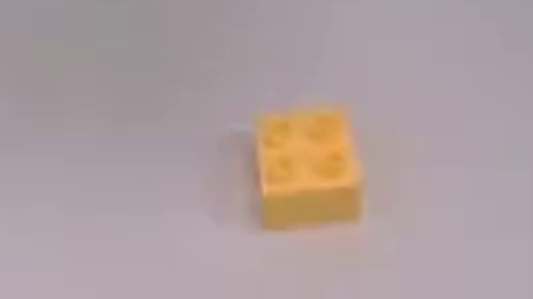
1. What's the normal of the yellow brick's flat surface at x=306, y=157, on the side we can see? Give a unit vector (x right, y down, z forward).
[-0.14, -0.70, -0.70]
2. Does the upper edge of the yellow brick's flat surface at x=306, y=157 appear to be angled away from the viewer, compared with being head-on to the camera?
Yes
